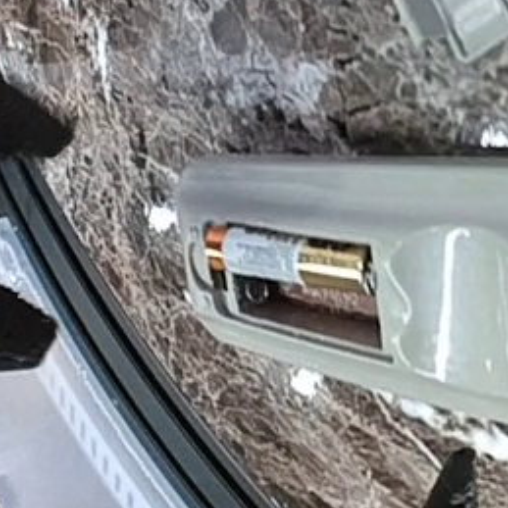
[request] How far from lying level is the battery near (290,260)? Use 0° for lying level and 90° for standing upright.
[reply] 6°
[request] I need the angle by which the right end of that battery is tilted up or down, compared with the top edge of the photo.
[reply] down by 10°
